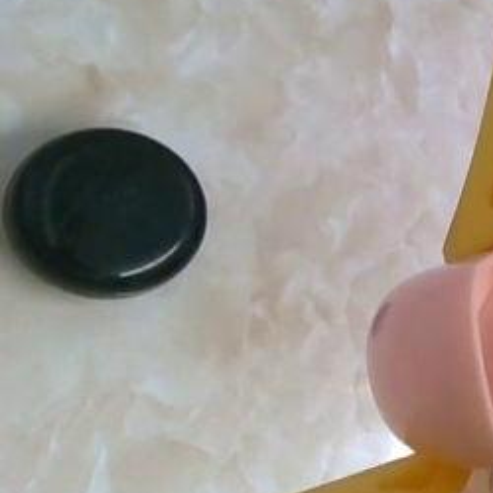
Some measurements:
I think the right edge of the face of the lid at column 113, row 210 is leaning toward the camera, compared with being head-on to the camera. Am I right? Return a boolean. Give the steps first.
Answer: Normal (right, down, forward): [0.34, -0.24, -0.91]
Result: false
